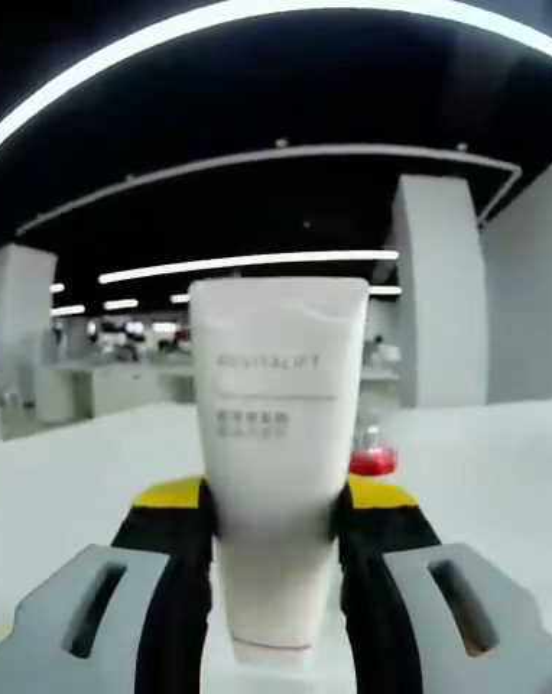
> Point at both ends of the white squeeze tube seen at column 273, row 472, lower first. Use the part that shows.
column 280, row 662 and column 268, row 276
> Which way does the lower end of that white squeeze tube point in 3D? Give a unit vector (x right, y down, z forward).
(0.02, 1.00, 0.00)
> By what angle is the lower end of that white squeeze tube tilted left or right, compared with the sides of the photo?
2° right
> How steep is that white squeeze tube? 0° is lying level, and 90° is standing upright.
88°
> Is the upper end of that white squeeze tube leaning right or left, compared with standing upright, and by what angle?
0°
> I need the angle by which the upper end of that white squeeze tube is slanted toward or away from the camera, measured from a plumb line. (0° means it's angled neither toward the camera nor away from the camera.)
1° toward
